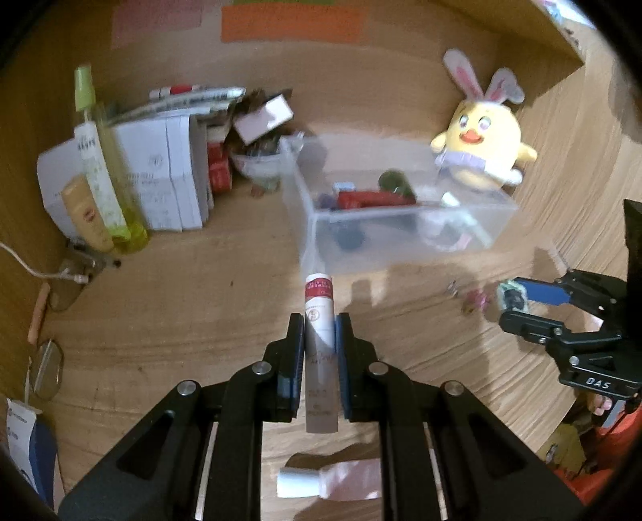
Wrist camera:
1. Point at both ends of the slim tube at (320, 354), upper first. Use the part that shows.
(319, 273) and (322, 433)
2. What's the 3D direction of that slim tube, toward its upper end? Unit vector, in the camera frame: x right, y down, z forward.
[-0.02, -0.83, 0.56]
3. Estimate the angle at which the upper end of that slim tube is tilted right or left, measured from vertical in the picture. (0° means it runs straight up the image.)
1 deg left
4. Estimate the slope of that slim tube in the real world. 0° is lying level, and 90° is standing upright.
9 deg
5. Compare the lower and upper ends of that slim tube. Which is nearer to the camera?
lower
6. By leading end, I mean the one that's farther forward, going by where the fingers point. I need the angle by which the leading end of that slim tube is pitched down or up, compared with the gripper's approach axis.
40 deg up
